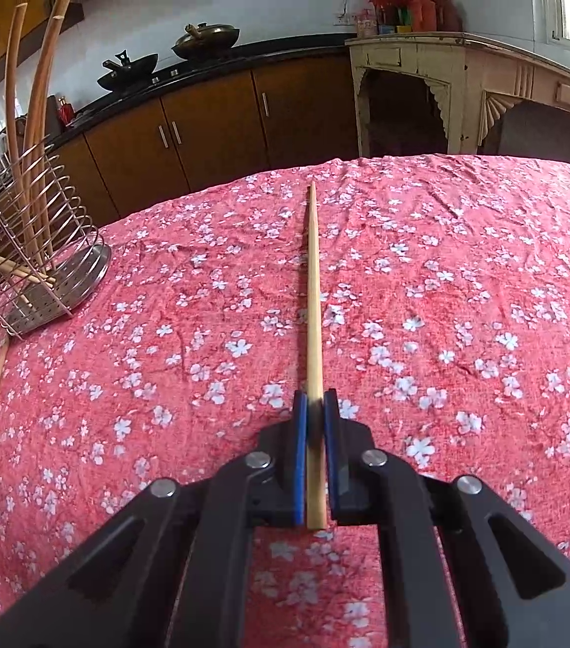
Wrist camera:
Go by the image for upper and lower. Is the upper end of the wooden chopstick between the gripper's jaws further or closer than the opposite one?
Further.
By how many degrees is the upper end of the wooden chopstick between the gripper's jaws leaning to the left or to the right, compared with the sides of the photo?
1 degree left.
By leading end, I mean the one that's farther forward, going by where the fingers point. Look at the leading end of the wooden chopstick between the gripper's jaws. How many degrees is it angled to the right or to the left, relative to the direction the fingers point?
1 degree left.
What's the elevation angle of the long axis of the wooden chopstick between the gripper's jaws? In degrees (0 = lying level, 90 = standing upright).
0 degrees.
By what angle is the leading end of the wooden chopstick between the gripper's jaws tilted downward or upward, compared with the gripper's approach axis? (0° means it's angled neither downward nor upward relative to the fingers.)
36 degrees up.
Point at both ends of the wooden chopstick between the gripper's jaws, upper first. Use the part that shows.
column 313, row 182 and column 316, row 529
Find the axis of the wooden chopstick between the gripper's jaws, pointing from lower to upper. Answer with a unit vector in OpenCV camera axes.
(0.05, -0.78, 0.63)
